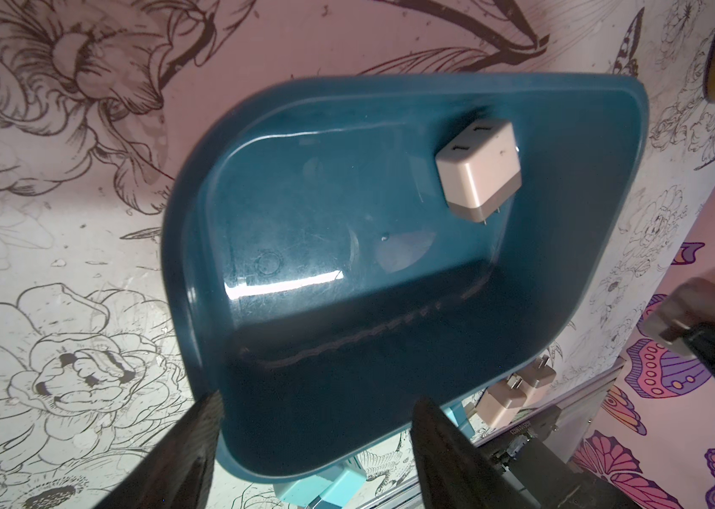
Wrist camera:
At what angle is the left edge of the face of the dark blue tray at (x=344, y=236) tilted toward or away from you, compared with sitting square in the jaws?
toward by 23°
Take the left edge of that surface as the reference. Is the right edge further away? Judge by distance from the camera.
yep
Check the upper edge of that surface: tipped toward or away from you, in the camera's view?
toward
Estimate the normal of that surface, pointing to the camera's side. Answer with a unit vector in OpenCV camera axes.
x=0.50, y=0.38, z=-0.78
